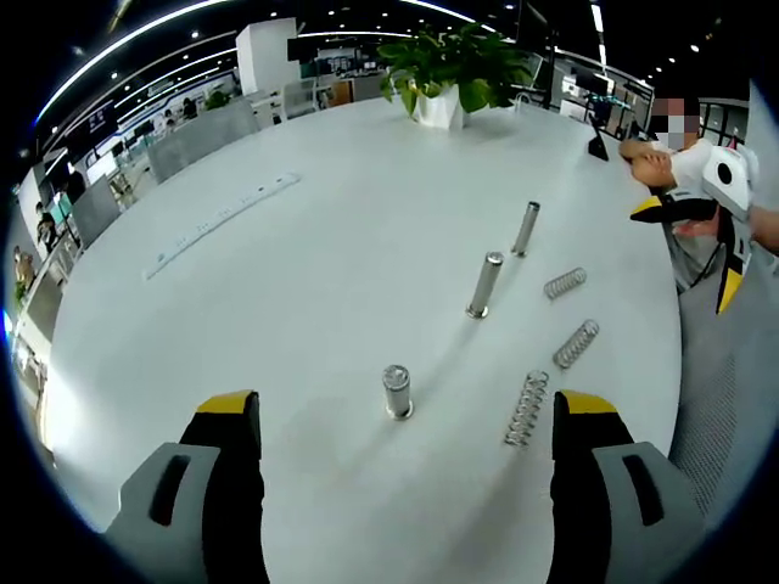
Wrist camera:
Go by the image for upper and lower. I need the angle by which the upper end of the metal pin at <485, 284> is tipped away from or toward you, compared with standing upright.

1° away

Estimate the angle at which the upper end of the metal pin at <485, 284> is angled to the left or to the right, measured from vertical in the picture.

18° right

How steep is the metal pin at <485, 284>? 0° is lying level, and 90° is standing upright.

89°

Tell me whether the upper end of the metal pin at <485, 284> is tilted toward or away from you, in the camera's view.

toward

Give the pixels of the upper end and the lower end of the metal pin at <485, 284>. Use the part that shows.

<496, 251> and <474, 318>

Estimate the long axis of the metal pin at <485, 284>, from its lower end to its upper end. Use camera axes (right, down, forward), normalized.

(-0.05, -0.64, -0.76)

